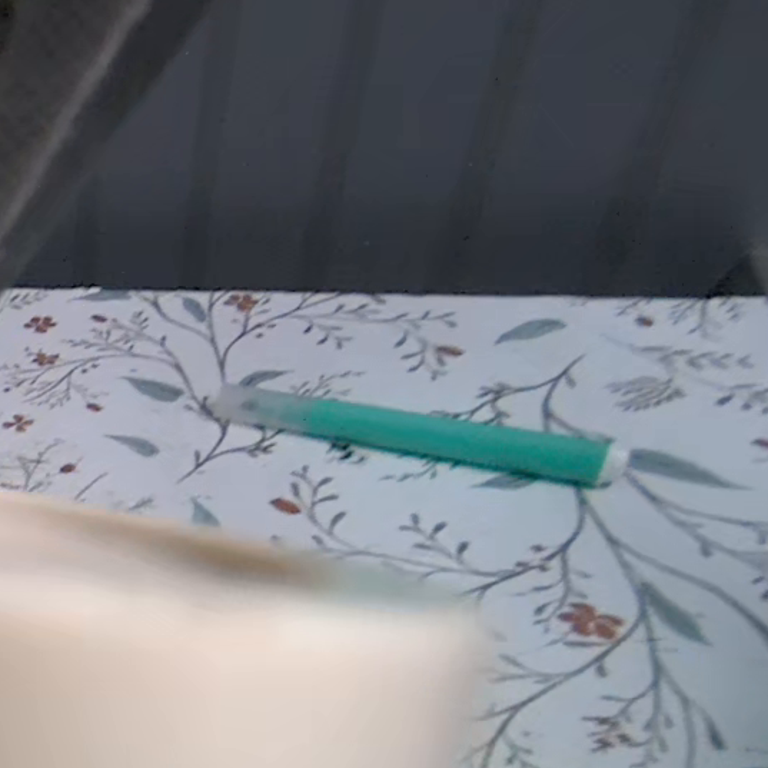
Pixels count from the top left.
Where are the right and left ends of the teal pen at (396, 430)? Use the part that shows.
(623, 469) and (210, 398)
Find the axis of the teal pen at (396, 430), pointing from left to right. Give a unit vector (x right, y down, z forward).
[0.95, 0.23, -0.20]
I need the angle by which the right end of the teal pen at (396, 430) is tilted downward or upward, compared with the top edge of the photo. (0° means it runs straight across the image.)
10° down.
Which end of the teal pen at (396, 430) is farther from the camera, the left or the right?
Left.
